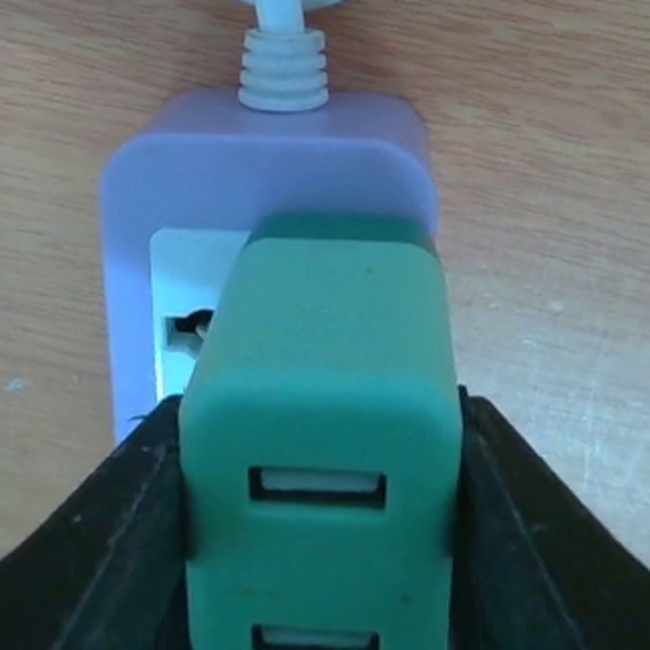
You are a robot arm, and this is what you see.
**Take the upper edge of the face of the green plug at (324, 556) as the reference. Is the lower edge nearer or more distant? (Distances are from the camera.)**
More distant.

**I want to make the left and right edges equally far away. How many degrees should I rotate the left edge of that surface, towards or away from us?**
Turn it 3° towards us.

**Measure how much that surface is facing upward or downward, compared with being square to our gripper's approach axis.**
18° upward.

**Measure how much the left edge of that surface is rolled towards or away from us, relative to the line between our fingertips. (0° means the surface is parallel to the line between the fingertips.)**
2° away from us.

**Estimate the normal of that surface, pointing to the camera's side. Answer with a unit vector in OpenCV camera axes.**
x=-0.04, y=0.34, z=-0.94

